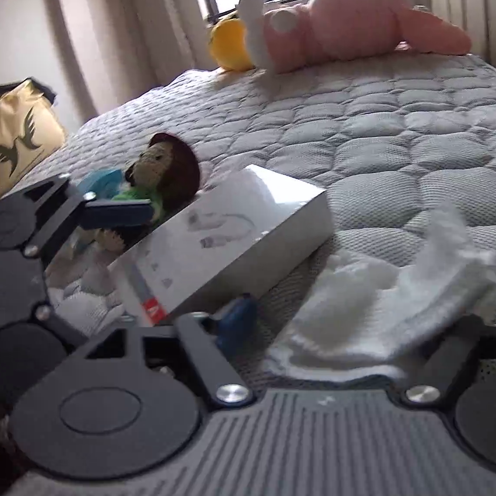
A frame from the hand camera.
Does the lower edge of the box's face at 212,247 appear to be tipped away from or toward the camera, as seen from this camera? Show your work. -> Normal (right, down, forward): (-0.35, -0.69, -0.63)
Result: toward the camera
